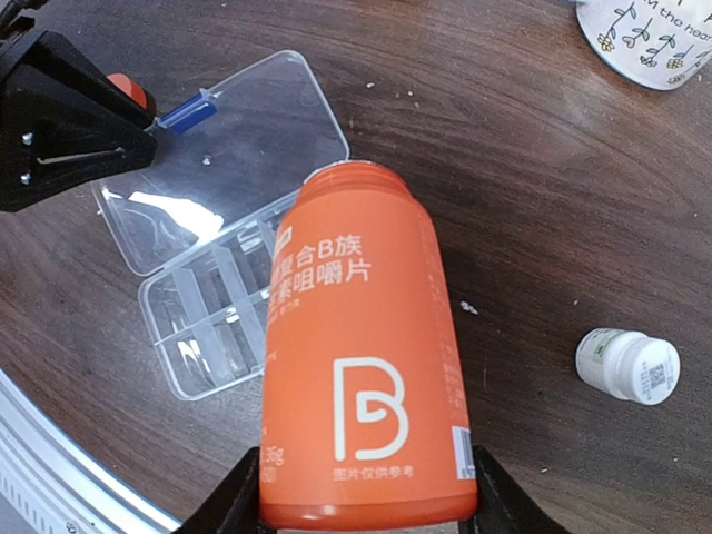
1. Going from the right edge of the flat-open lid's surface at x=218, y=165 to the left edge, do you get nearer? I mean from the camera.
no
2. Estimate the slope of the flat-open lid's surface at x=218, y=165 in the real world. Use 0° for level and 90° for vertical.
3°
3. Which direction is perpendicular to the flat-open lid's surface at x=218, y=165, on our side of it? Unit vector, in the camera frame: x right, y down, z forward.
x=-0.10, y=-0.06, z=-0.99
